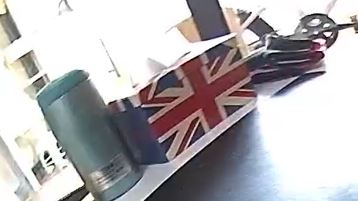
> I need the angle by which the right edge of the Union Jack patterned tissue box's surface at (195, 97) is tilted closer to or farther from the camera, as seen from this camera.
37 degrees farther
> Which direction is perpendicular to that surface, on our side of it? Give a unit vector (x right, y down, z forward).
x=0.57, y=-0.08, z=-0.82
